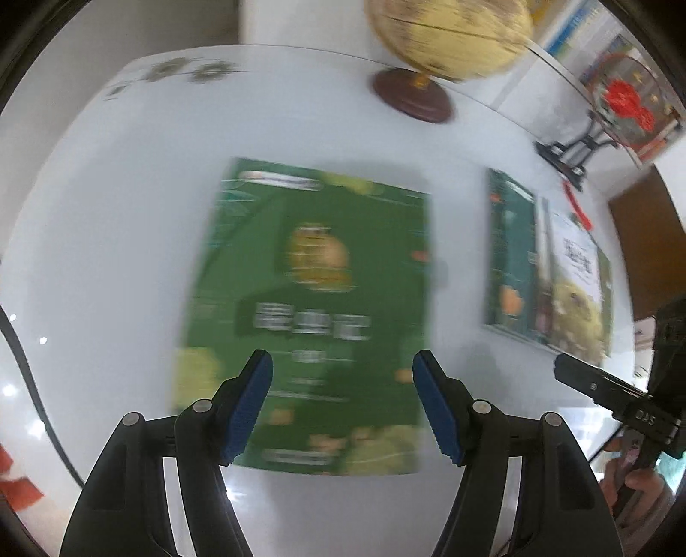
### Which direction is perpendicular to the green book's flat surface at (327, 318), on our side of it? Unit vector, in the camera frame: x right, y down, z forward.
[0.21, -0.29, -0.93]

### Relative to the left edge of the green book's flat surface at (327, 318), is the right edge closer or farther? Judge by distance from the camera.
Farther.

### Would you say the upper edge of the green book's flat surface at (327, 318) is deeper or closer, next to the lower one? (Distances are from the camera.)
Deeper.

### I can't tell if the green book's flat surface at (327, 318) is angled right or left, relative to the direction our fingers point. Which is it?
Right.

